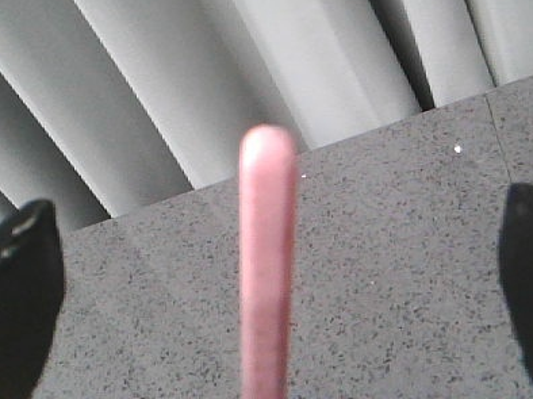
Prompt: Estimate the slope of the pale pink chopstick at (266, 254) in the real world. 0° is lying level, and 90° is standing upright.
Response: 63°

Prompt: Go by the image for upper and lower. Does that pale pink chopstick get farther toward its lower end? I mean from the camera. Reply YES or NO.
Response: YES

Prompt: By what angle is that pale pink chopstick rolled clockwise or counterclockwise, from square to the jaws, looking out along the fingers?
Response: 2° clockwise

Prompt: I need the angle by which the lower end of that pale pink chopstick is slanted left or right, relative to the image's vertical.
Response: 0°

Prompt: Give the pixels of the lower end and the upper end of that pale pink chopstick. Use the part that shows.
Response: (267, 398) and (266, 126)

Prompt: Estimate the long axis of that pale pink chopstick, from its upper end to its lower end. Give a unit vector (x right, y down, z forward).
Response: [0.01, 0.77, 0.64]

